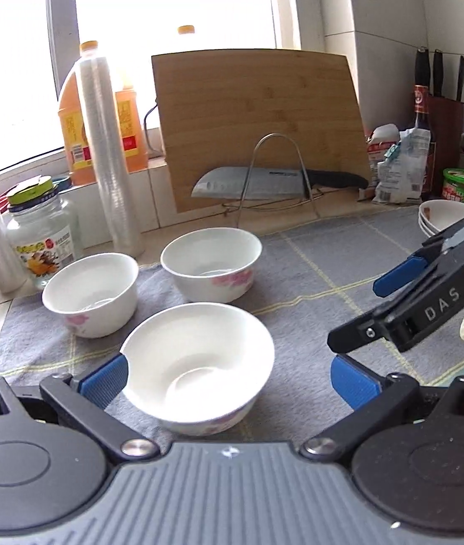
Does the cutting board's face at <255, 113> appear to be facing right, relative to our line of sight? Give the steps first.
Normal (right, down, forward): x=0.28, y=0.19, z=-0.94
Result: Yes.

